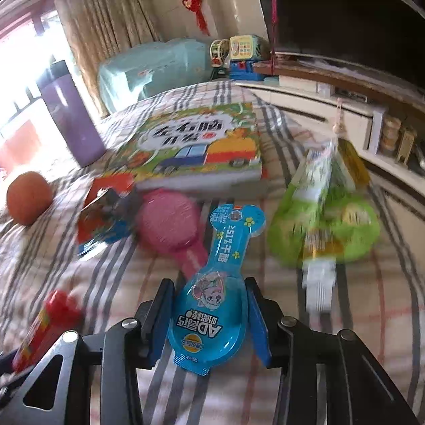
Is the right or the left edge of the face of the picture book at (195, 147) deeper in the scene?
left
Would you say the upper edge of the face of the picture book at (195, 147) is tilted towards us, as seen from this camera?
no
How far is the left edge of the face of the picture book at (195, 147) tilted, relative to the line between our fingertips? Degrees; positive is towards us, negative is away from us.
-11
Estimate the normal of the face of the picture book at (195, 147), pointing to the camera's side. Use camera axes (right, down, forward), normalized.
[-0.16, -0.67, -0.73]
